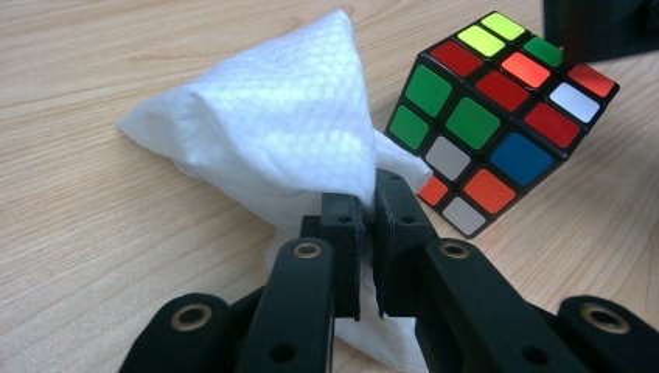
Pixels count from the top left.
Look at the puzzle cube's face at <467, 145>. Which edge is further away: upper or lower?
Lower
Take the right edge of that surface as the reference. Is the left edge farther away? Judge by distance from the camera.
Yes
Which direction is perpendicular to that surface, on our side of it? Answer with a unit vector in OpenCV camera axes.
[-0.70, 0.51, -0.50]
